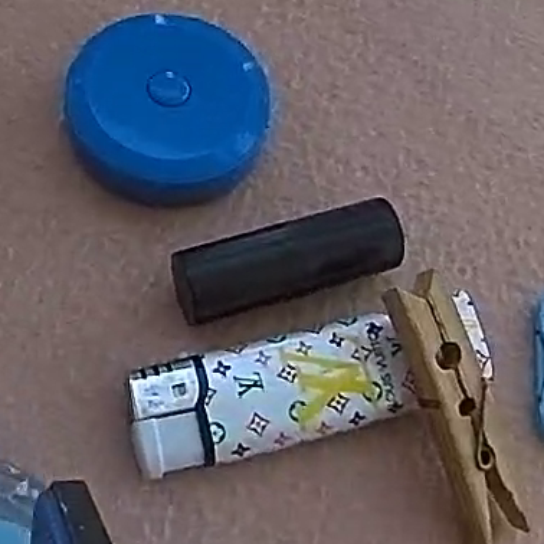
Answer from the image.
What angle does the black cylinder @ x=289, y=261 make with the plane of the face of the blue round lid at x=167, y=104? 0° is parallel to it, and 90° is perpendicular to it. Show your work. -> Ends: right x=401, y=226; left x=177, y=295
Axis, left to right (right, down, forward): [0.91, -0.27, 0.31]
Other normal: [0.19, -0.40, -0.90]
Result: 0 deg.
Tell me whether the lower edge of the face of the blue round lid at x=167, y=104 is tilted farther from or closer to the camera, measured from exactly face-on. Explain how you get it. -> Normal (right, down, forward): [0.19, -0.40, -0.90]
Result: Closer to the camera.
